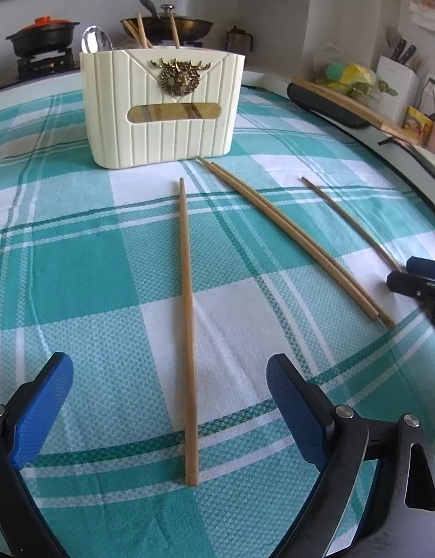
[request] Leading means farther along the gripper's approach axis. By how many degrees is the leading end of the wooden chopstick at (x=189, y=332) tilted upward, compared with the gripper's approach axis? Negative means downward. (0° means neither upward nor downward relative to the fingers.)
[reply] 38
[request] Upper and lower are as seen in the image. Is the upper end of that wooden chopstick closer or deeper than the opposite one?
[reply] Deeper
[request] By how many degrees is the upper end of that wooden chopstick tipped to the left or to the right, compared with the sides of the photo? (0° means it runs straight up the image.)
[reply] 2 deg to the left
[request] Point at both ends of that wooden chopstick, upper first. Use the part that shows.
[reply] (x=181, y=177) and (x=192, y=486)
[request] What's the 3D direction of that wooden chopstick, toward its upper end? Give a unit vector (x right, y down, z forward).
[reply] x=-0.11, y=-0.80, z=0.60
